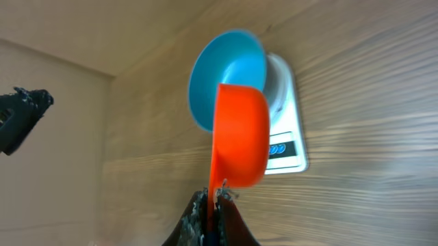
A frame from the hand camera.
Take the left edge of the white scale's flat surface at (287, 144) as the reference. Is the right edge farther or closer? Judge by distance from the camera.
Closer
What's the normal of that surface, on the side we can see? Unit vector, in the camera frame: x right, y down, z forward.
[-0.67, -0.05, -0.74]
